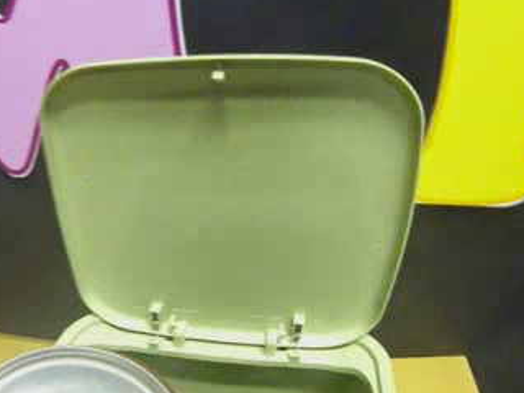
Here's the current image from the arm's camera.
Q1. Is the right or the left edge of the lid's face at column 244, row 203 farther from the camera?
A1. The left edge

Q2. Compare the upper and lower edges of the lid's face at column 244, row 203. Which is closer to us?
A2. The upper edge

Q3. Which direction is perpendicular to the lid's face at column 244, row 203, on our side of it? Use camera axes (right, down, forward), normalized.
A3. x=-0.10, y=0.48, z=-0.87

